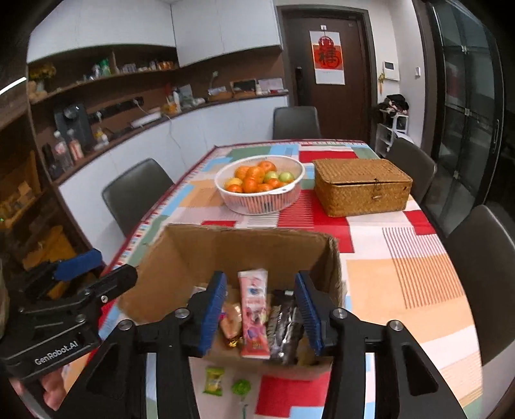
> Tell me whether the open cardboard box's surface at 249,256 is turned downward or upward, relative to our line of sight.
down
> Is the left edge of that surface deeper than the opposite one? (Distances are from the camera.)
yes
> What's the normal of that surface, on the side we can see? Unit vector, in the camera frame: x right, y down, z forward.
[-0.24, 0.57, -0.79]
